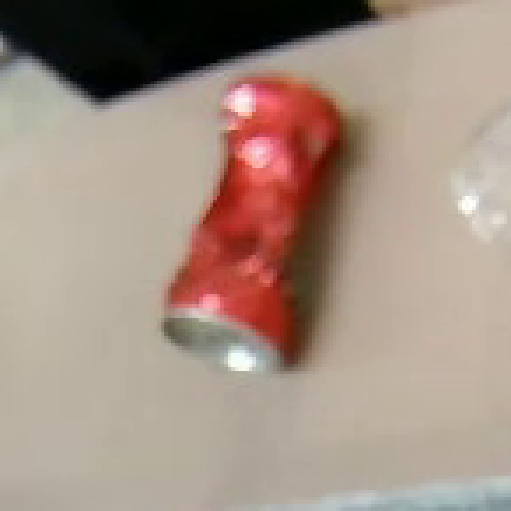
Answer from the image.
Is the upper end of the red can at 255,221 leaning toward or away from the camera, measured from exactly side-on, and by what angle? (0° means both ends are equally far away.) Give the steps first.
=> Ends: upper 290,79; lower 218,364
Axis, lower to upper (right, down, forward): (0.24, -0.89, 0.39)
Result: 24 deg away
